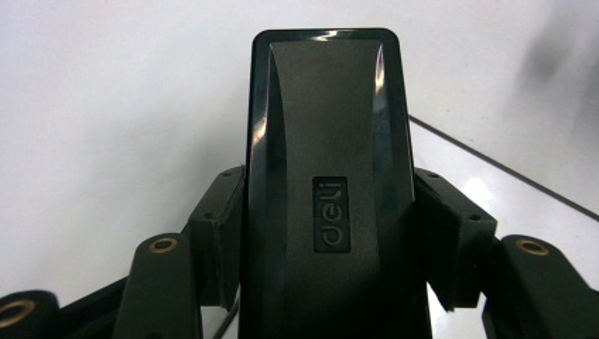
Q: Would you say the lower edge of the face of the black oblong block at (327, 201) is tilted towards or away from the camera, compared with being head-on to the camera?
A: towards the camera
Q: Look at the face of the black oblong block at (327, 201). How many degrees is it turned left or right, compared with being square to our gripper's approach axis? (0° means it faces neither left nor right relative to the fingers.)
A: right by 1 deg
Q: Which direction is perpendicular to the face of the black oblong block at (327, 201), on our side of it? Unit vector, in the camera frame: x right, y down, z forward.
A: x=0.01, y=-0.27, z=-0.96
